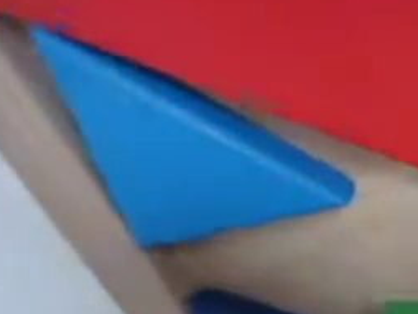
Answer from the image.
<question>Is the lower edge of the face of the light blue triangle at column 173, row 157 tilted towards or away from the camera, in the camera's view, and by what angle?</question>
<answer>27 degrees away.</answer>
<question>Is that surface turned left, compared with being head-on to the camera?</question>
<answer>Yes.</answer>
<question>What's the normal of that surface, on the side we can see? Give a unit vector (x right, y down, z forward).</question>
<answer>x=-0.30, y=0.43, z=-0.85</answer>
